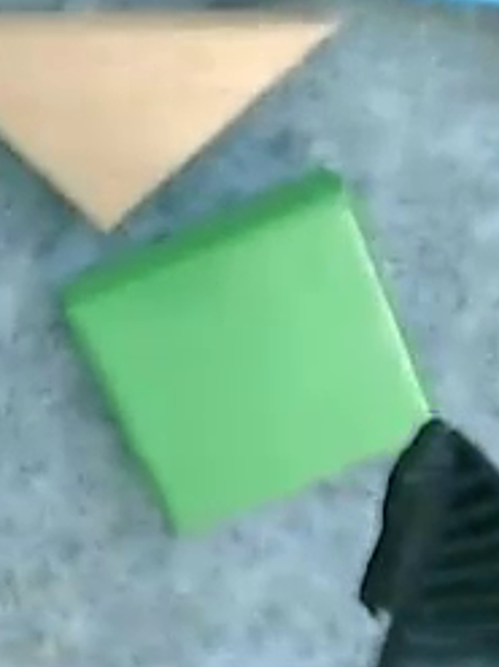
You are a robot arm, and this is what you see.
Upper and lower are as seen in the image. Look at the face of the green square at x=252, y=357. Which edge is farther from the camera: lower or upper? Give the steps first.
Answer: Normal (right, down, forward): [0.22, 0.43, -0.88]
Result: Lower
